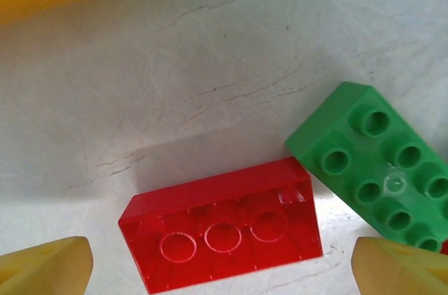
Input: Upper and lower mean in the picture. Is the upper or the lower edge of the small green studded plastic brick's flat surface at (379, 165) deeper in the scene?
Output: the lower edge
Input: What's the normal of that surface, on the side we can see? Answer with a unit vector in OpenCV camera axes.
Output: (0.04, 0.30, -0.95)
